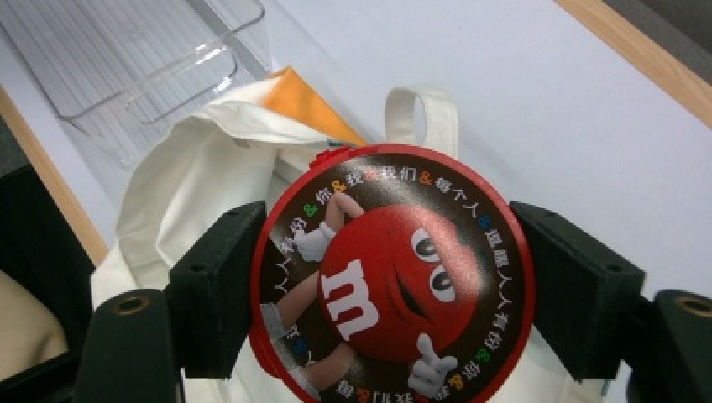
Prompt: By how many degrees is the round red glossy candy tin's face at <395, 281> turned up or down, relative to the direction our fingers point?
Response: 23 deg up

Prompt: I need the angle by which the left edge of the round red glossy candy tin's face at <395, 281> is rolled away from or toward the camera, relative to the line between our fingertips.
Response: 2 deg away from the camera

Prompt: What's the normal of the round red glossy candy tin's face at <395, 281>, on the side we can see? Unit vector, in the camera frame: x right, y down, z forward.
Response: (-0.03, -0.09, -1.00)

